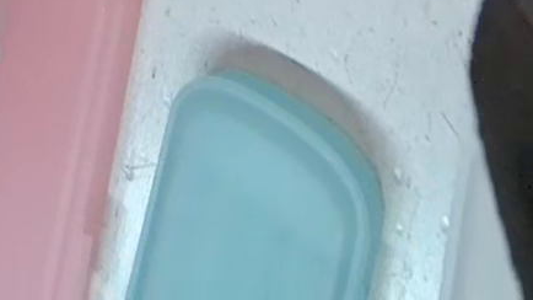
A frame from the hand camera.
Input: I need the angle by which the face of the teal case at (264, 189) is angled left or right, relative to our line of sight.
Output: 32 degrees left
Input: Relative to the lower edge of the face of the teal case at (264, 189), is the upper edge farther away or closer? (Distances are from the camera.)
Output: Closer
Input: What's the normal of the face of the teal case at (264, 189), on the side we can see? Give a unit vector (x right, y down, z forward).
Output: (-0.50, 0.31, -0.81)
